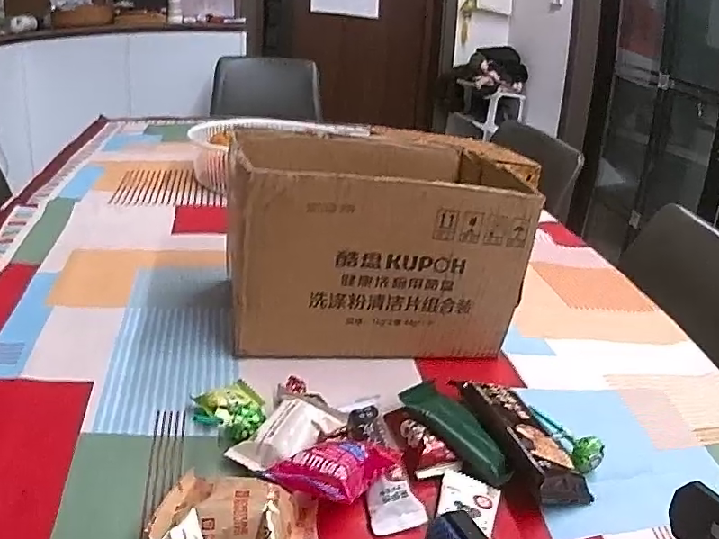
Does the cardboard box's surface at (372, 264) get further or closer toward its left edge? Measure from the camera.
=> closer
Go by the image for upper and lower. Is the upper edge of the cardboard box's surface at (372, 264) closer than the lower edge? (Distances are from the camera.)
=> yes
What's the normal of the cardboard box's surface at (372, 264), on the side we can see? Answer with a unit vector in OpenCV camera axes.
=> x=0.23, y=0.46, z=-0.86
